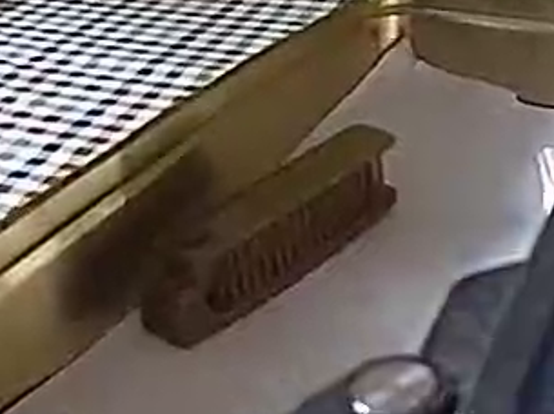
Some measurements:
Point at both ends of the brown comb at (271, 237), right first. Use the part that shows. (397, 144) and (147, 329)
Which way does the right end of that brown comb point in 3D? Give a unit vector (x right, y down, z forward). (0.65, -0.45, 0.61)
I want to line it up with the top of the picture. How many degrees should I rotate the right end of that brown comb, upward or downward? Turn it 36° downward.
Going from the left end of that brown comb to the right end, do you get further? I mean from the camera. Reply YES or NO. YES
